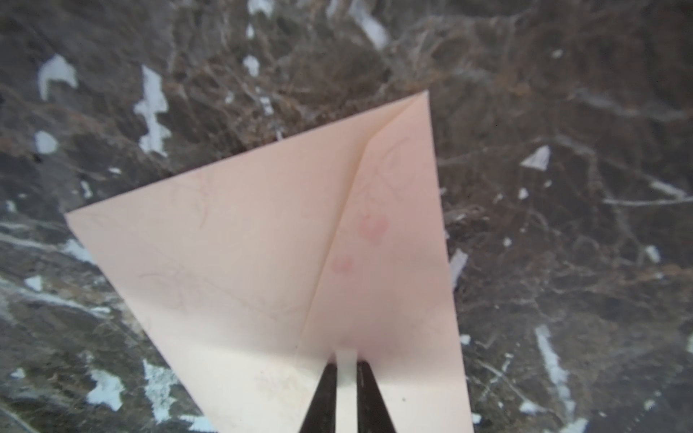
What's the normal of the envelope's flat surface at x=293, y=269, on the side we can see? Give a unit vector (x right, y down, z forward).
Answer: x=-0.02, y=0.37, z=-0.93
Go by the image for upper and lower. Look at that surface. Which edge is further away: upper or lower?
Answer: Lower.
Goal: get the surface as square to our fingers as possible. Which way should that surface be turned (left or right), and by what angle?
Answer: Turn it 2 degrees right.
